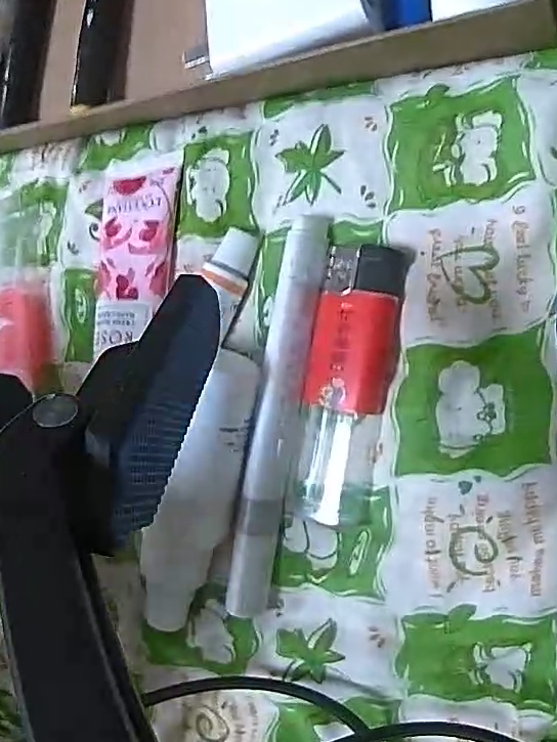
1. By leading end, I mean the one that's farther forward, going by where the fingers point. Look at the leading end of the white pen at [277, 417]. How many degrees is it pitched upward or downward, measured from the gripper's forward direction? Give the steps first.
Ends: upper [313, 214]; lower [246, 617]
Axis, lower to upper (right, down, forward): x=0.18, y=-0.98, z=-0.05
Fingers: x=0.15, y=-0.59, z=0.80
Result: 55° up.
